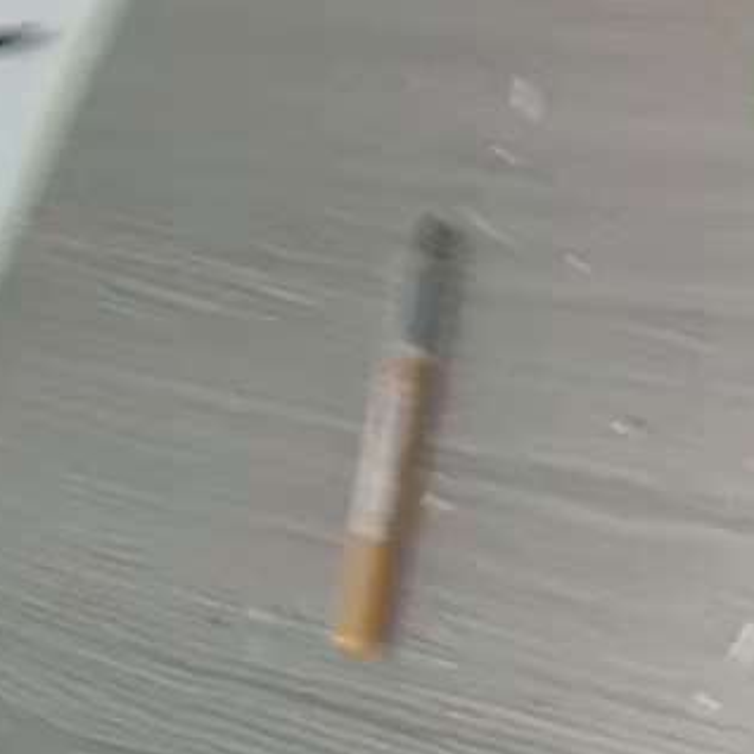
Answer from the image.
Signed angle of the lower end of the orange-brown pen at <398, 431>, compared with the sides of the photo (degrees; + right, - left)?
-12
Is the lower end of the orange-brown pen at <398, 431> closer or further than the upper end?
Closer
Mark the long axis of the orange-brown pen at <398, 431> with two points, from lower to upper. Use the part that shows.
<351, 653> and <443, 218>
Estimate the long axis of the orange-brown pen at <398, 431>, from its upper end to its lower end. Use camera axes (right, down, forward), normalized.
(-0.16, 0.93, -0.32)
